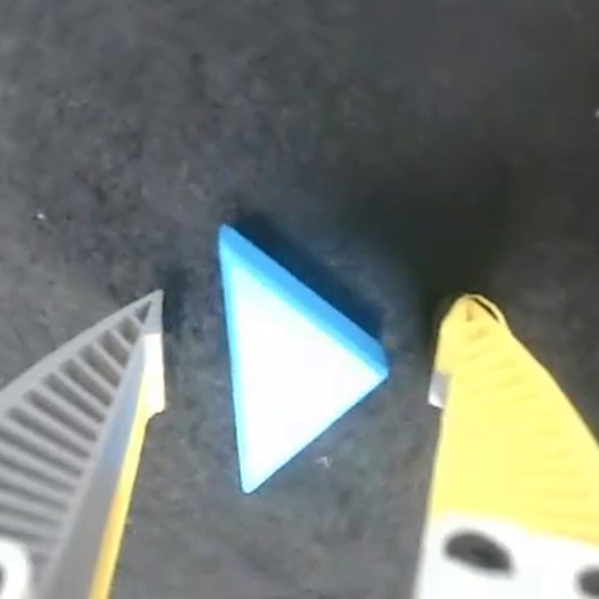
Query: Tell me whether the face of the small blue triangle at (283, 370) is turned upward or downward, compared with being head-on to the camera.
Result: Down.
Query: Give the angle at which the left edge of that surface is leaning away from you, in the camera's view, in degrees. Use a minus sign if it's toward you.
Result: 0
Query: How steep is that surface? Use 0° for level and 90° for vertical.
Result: 2°.
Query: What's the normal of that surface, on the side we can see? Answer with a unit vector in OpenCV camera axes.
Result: [0.03, 0.47, -0.88]
